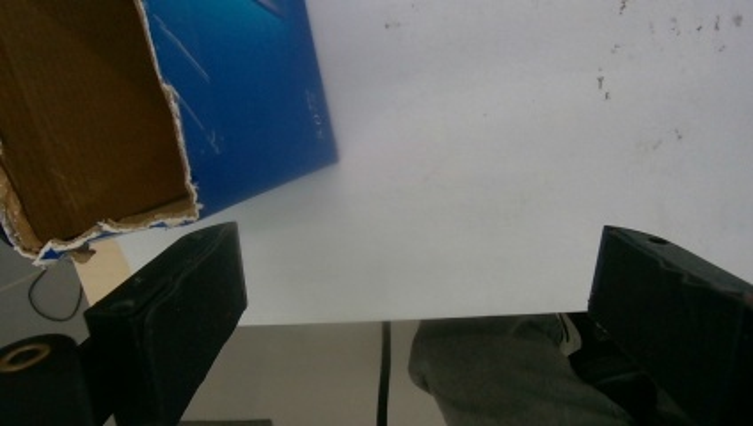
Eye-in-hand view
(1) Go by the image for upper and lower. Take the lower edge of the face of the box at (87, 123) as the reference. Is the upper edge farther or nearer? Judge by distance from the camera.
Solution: farther
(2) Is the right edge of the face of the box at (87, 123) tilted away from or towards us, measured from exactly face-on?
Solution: away
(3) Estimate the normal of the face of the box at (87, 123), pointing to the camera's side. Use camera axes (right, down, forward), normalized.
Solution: (0.95, -0.15, -0.28)
